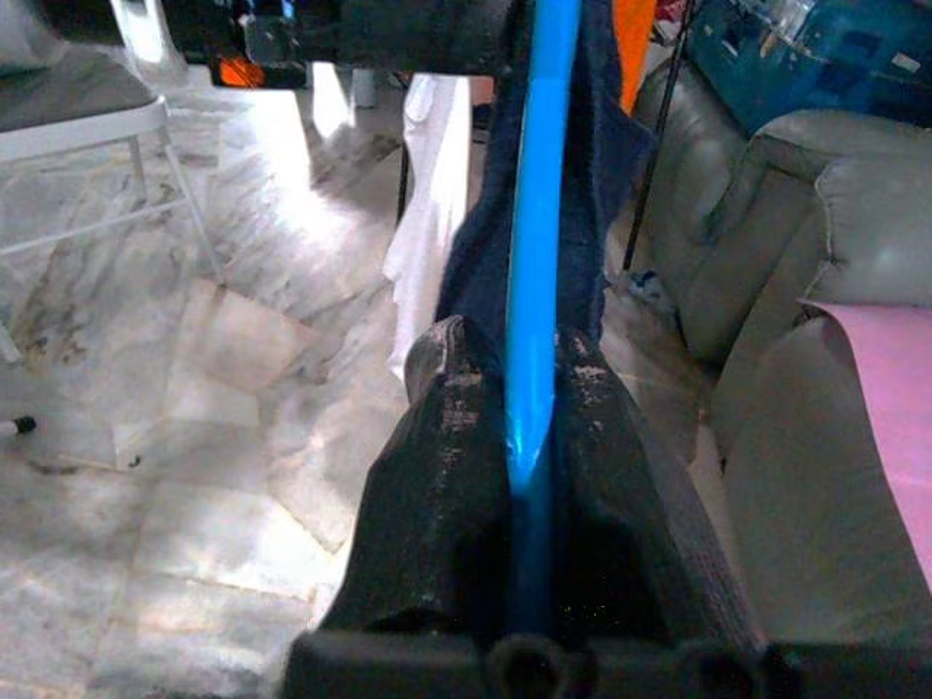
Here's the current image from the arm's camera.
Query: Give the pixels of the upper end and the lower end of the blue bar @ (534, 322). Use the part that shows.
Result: (545, 0) and (522, 631)
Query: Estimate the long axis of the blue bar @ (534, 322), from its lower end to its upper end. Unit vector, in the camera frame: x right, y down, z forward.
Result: x=0.08, y=-0.93, z=0.37
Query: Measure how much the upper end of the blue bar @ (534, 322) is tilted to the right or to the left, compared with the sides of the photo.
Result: Right by 2 deg.
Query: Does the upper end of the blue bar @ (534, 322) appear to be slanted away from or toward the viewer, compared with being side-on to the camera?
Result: Away.
